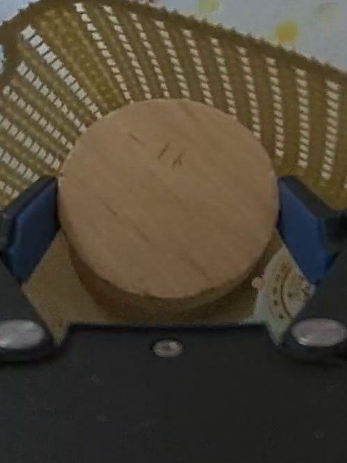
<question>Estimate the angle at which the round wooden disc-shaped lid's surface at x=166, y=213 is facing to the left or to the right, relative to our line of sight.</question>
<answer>Left by 3 degrees.</answer>
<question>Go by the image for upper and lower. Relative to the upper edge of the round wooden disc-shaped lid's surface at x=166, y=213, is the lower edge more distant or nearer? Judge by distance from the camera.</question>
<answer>Nearer.</answer>
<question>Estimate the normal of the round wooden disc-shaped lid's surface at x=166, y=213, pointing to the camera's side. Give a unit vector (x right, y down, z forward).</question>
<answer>[-0.04, -0.26, -0.96]</answer>
